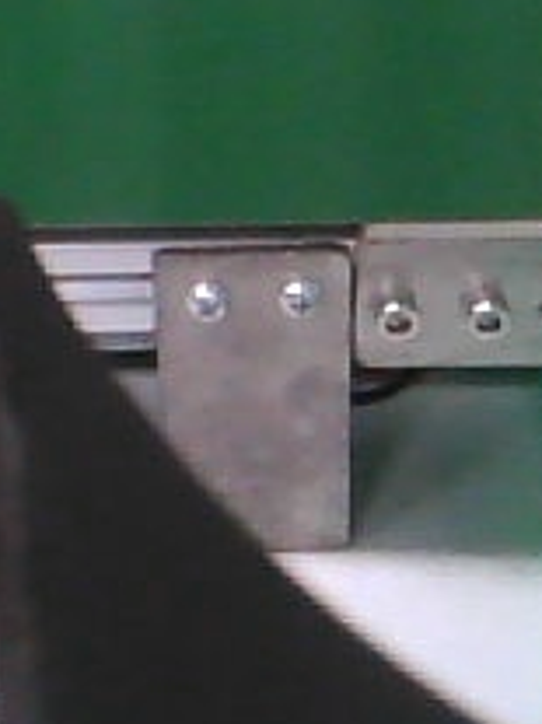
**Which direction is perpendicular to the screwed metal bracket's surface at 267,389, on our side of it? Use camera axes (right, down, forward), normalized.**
(0.09, 0.67, -0.73)

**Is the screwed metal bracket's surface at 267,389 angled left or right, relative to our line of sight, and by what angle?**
7 deg right.

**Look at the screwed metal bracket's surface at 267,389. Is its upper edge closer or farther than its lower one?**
Closer.

